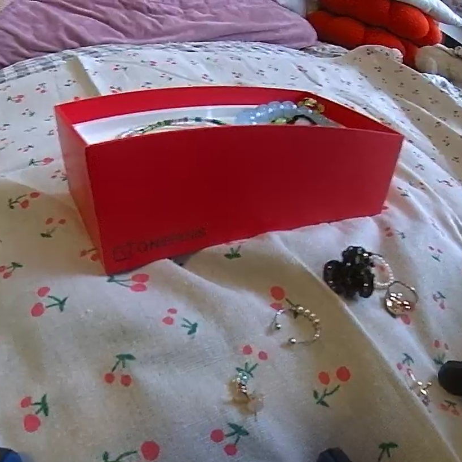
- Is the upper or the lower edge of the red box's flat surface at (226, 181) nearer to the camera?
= upper
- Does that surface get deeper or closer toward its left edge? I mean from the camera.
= closer
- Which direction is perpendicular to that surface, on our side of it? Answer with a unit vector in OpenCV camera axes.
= x=0.49, y=0.51, z=-0.71
